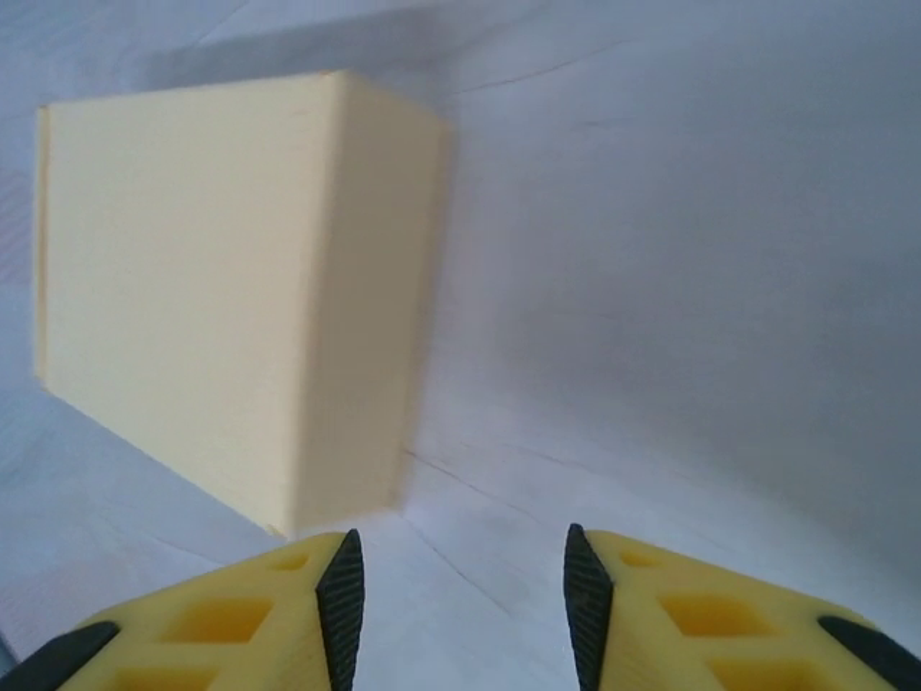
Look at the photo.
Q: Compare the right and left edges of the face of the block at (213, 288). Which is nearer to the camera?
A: right
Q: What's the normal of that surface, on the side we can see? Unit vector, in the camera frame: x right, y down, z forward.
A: [-0.56, 0.05, -0.83]
